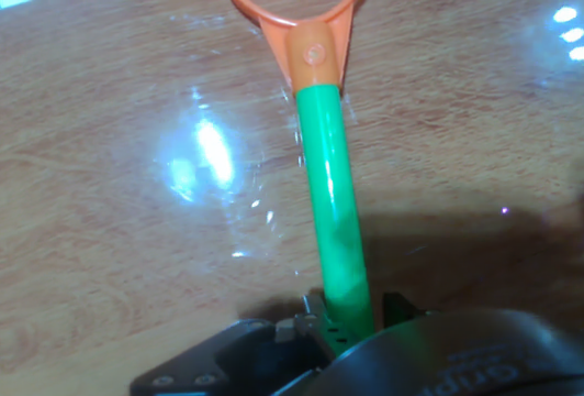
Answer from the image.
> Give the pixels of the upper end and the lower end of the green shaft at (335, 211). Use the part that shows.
(314, 85) and (356, 339)
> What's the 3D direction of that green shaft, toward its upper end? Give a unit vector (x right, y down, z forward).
x=-0.15, y=-0.98, z=0.10
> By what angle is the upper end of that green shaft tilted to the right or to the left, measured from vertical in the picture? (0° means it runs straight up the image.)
9° to the left
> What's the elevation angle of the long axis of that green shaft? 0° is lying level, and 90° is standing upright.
7°
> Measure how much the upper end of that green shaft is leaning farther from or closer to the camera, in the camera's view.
4° farther from the camera
